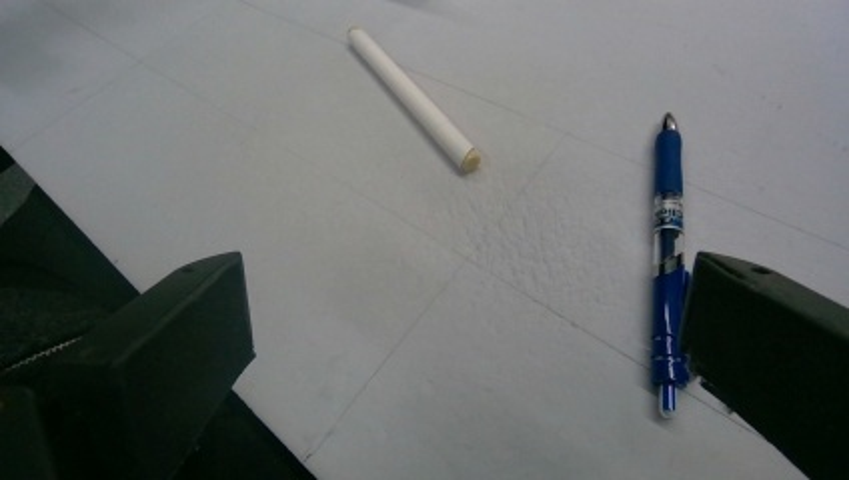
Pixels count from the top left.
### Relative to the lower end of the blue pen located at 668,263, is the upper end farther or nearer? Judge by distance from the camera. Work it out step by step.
Ends: upper 668,114; lower 668,416
Axis, lower to upper (right, down, forward): x=0.24, y=-0.87, z=0.43
Result: Farther

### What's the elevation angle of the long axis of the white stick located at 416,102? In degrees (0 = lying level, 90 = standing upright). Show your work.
Ends: lower 476,167; upper 350,30
Axis, upper to lower (right, down, forward): x=0.49, y=0.70, z=-0.52
Up: x=-0.13, y=-0.51, z=-0.85
Result: 2°

